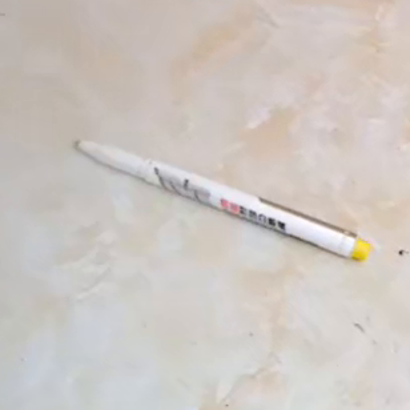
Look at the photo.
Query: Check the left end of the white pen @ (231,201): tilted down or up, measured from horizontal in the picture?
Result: up
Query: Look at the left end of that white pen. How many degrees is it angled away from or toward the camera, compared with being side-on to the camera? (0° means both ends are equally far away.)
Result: 4° away from the camera
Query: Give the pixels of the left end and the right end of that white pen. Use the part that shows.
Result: (76,144) and (371,253)
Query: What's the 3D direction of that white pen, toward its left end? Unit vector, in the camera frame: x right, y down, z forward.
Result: [-0.93, -0.36, 0.09]
